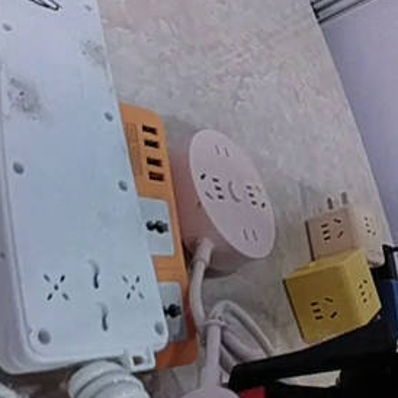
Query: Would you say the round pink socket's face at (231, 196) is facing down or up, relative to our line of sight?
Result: Up.
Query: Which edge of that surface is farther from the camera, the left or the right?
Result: Right.
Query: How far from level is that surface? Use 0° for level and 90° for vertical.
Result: 6°.
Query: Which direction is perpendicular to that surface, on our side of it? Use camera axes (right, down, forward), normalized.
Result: (0.75, -0.40, -0.52)
